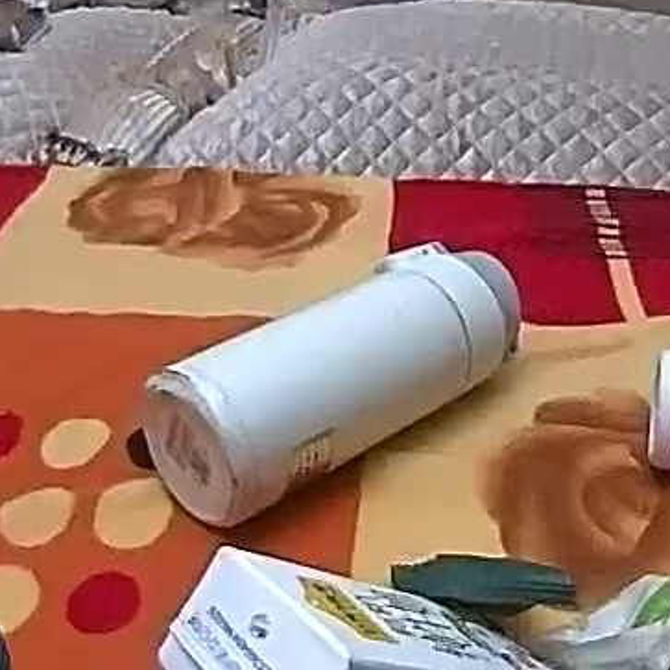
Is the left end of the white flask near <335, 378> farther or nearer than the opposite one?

Nearer.

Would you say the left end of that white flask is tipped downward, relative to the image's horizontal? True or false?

True.

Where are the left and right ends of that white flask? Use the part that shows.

<161, 481> and <509, 274>

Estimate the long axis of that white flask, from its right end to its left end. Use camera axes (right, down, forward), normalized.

x=-0.71, y=0.40, z=-0.59

